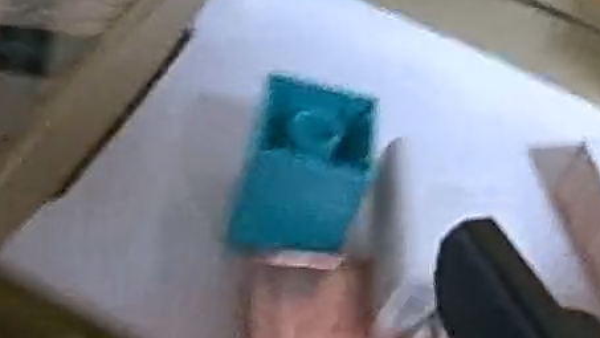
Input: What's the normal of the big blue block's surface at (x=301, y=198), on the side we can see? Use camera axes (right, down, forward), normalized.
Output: [-0.04, 0.58, -0.82]
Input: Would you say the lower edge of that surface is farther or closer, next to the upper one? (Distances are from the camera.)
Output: farther
